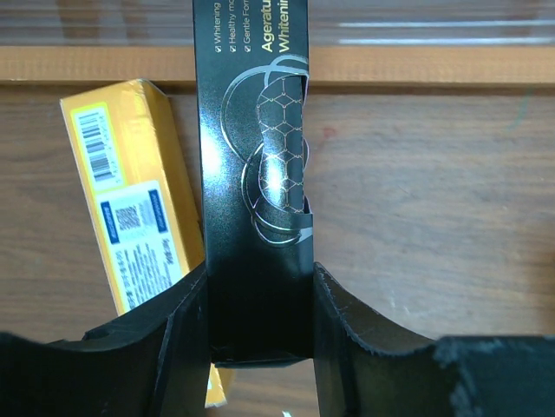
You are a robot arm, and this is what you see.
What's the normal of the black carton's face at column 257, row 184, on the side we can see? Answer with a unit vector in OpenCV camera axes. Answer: [0.02, 0.06, -1.00]
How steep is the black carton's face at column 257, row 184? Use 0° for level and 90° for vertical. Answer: 4 deg
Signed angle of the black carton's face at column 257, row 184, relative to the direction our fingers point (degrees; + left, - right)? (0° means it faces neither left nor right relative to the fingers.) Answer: -2
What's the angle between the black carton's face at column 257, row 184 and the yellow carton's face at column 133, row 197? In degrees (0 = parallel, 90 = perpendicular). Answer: 3 deg
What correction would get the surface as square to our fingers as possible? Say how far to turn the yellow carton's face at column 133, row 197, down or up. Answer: turn it 44 deg down
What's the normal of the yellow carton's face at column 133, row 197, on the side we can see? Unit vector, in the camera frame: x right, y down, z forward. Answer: [-0.04, 0.06, -1.00]
